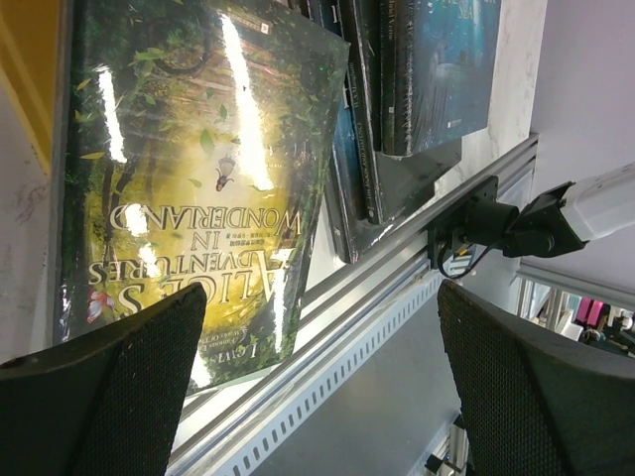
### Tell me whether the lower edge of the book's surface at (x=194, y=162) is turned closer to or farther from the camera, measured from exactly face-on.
Farther

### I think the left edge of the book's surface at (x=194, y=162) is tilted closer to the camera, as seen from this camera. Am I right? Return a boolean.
True

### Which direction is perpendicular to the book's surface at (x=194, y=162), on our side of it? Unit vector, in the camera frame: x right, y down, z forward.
x=0.72, y=0.27, z=-0.64

